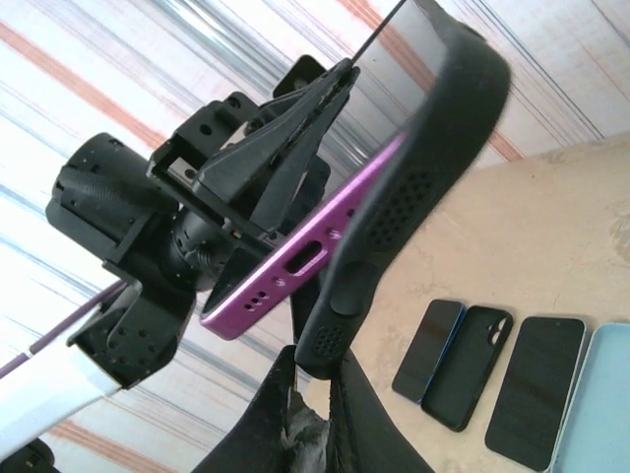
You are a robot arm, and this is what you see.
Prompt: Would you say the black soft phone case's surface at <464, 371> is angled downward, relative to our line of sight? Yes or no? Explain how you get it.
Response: Normal (right, down, forward): (-0.79, -0.56, -0.26)
Result: No

